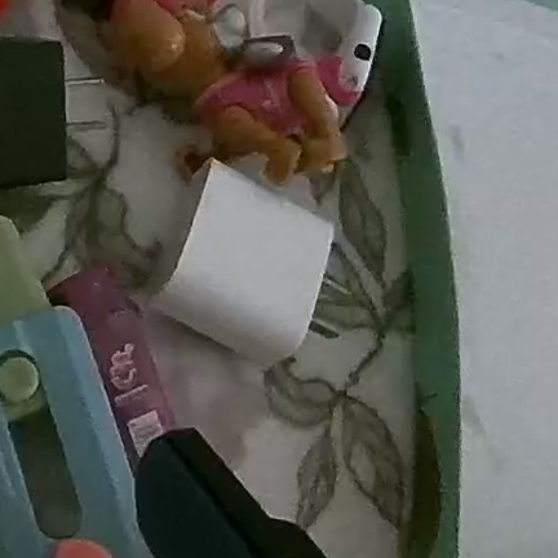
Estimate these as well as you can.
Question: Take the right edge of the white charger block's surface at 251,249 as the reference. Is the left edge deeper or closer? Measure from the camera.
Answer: Closer.

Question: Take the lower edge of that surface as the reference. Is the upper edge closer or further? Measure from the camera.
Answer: Further.

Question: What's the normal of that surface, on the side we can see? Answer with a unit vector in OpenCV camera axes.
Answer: x=0.46, y=-0.26, z=-0.85

